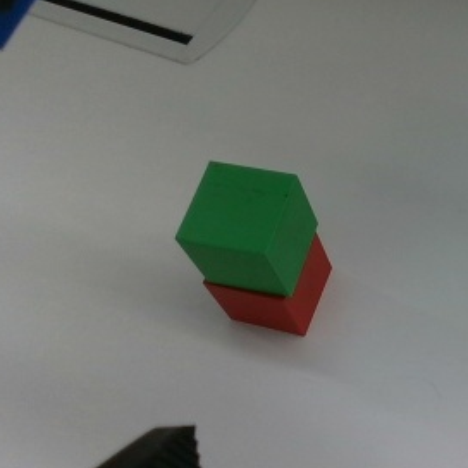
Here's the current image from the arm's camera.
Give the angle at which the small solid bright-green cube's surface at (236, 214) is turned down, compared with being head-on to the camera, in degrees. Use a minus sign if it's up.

-34

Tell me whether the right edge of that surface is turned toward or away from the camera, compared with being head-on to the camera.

Toward

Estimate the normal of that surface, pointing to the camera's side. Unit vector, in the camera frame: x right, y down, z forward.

(-0.28, -0.52, -0.81)

